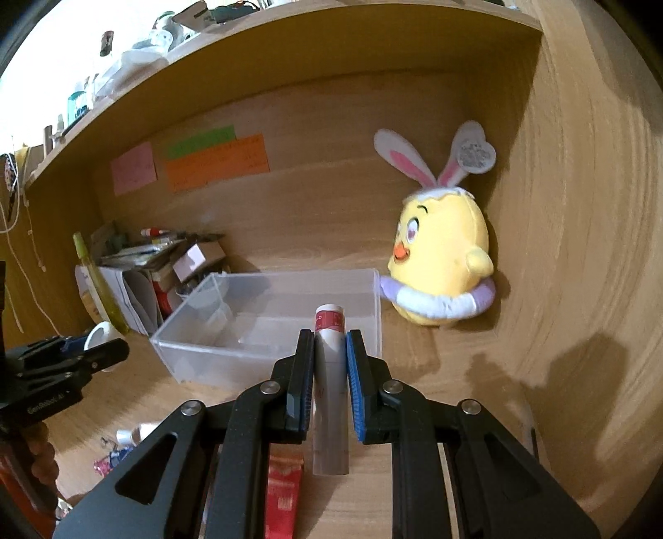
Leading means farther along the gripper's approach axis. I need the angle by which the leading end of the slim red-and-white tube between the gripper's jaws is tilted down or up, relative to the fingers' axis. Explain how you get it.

Ends: upper x=331, y=304; lower x=331, y=476
Axis, lower to upper (right, down, forward): [0.00, -0.76, 0.65]
Fingers: [-0.02, -0.24, 0.97]
Result: up by 36 degrees

